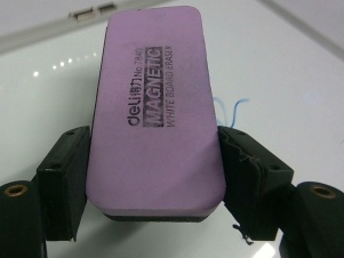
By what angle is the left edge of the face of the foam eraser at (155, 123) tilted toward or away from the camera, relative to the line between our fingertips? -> away from the camera by 4 deg
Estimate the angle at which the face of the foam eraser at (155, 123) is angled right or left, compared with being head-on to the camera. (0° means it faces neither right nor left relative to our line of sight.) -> right by 1 deg
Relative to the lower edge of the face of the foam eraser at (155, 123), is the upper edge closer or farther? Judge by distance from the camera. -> farther
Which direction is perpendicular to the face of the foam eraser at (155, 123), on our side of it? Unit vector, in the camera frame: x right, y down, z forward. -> [0.08, -0.47, -0.88]
